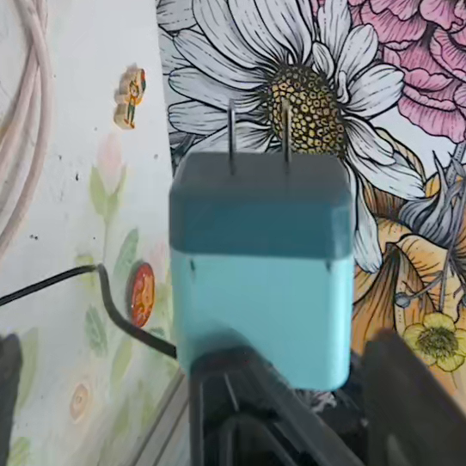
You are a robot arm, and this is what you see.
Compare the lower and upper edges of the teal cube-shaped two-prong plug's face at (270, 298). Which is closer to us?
Upper.
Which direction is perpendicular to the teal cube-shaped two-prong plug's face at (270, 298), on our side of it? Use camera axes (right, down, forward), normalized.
(-0.03, 0.53, -0.85)
